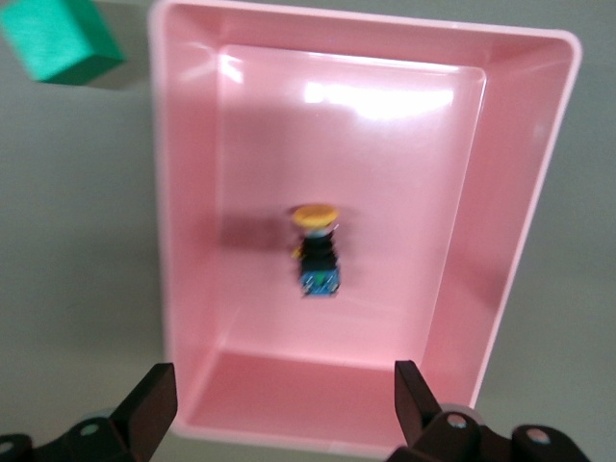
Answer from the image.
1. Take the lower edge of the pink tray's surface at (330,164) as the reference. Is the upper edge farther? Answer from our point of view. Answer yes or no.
No.
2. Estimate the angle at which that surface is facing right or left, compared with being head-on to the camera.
0°.
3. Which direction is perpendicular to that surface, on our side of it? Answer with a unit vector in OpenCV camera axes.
(-0.06, 0.33, -0.94)
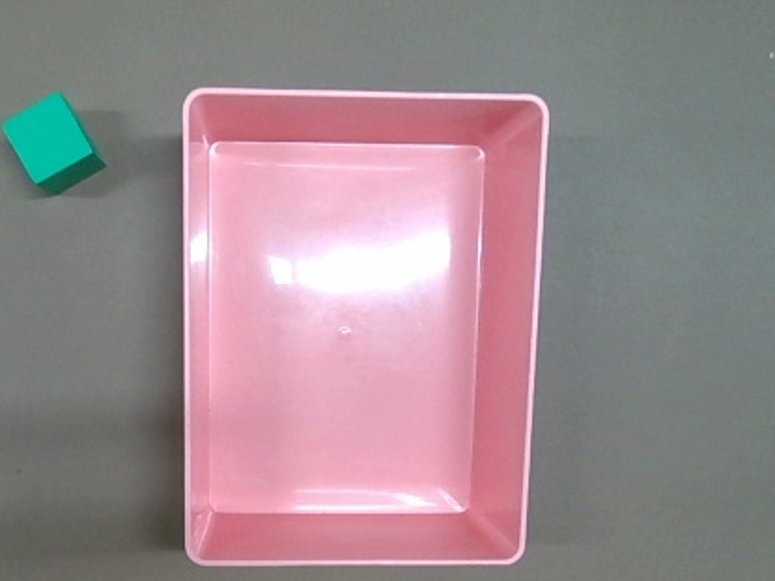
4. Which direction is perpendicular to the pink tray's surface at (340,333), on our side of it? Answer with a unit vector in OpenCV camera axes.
(0.17, -0.02, -0.99)
